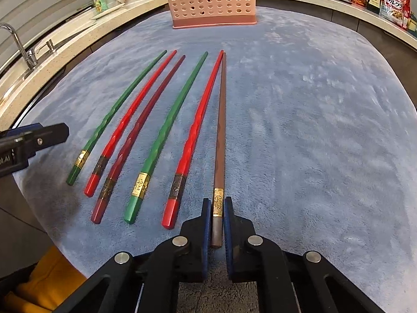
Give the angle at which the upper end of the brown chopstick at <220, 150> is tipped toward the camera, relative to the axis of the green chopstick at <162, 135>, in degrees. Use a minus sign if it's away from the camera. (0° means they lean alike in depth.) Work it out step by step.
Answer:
Ends: upper <224, 52>; lower <216, 248>
Axis, lower to upper (right, down, forward): (0.07, -0.83, 0.55)
Other ends: upper <207, 52>; lower <127, 222>
Other axis, lower to upper: (0.22, -0.82, 0.53)
Result: -1
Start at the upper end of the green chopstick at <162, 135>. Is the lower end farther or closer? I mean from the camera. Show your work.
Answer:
Ends: lower <127, 222>; upper <207, 52>
Axis, upper to lower (right, down, forward): (-0.22, 0.82, -0.53)
Result: Closer
